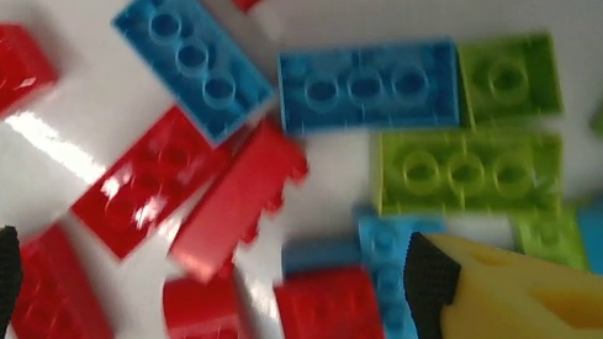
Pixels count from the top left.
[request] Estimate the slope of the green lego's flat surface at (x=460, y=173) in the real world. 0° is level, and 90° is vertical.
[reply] 1°.
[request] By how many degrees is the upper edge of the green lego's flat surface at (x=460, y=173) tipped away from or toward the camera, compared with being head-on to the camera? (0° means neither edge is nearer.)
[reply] 16° toward.
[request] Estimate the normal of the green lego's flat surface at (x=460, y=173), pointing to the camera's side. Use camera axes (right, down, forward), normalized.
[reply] [0.05, 0.27, -0.96]
